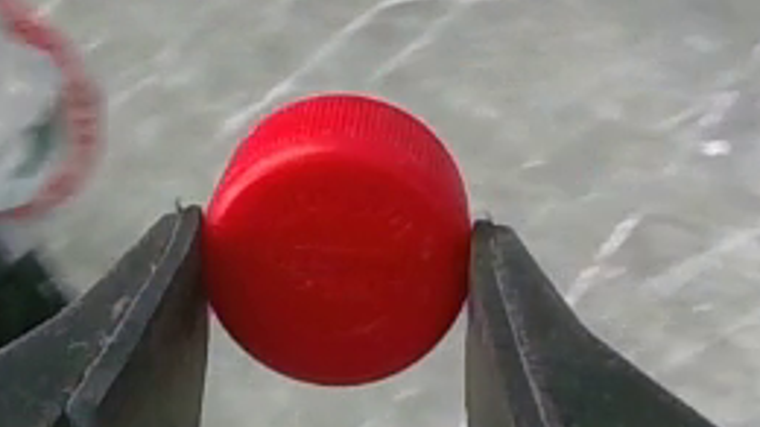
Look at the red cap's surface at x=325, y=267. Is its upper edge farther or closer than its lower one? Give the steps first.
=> Normal (right, down, forward): [0.01, 0.44, -0.90]
Result: Closer
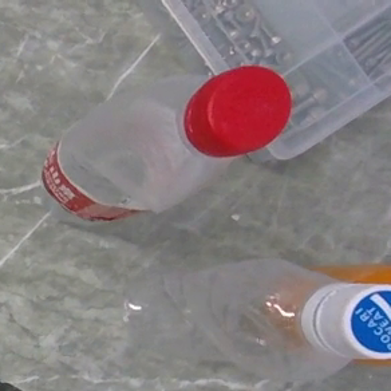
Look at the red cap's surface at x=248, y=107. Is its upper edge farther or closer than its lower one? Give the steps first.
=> Normal (right, down, forward): [0.42, -0.10, -0.90]
Result: Farther
